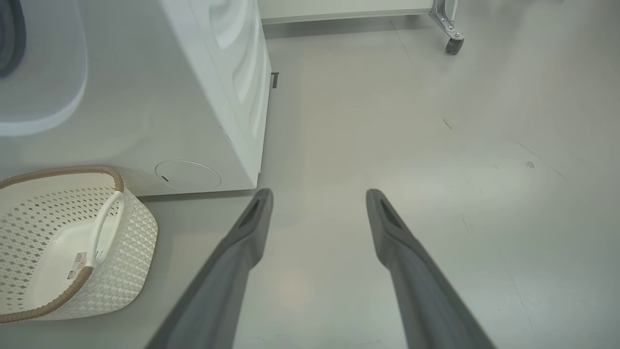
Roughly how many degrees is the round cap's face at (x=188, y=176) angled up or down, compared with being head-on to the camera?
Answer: down by 59 degrees
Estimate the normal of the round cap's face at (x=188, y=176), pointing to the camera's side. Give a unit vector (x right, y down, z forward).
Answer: (0.05, 0.83, -0.55)
